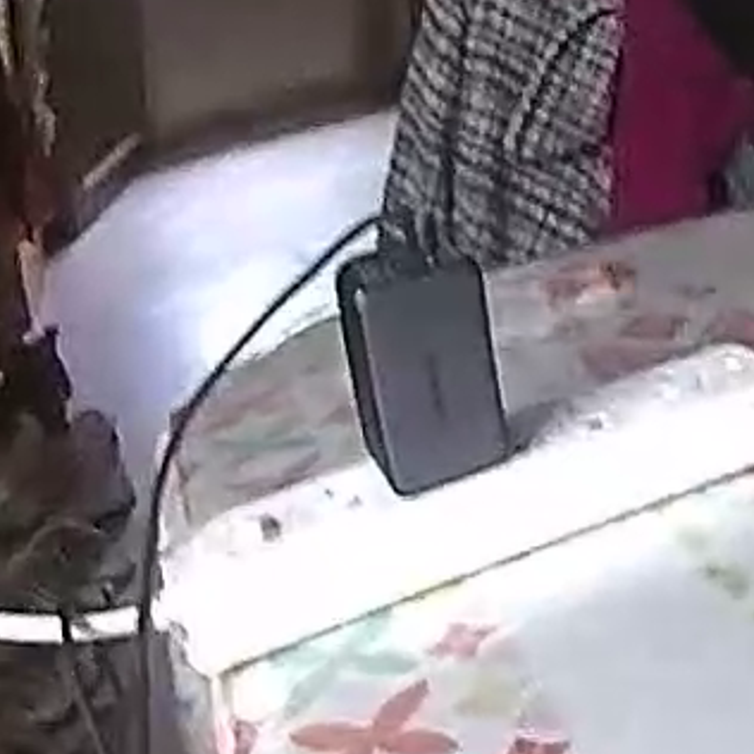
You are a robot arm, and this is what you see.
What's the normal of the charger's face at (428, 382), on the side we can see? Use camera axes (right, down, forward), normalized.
(0.19, 0.27, -0.94)
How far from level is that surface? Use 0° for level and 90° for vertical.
89 degrees
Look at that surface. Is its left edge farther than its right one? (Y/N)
N
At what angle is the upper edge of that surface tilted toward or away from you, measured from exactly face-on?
toward me by 16 degrees
